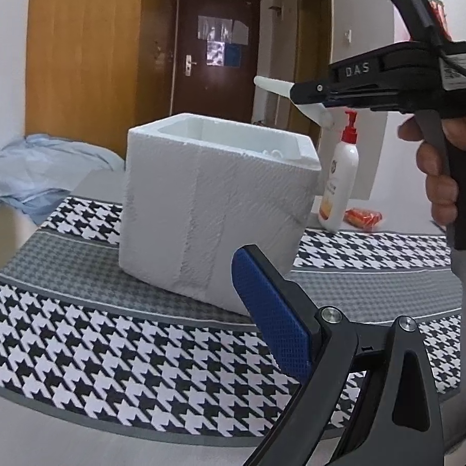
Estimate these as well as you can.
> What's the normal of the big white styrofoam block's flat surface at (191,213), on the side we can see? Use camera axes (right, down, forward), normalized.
(-0.21, 0.42, -0.88)
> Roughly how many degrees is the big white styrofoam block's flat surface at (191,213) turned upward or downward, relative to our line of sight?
down by 23 degrees
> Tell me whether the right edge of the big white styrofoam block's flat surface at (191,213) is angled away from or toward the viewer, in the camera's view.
toward
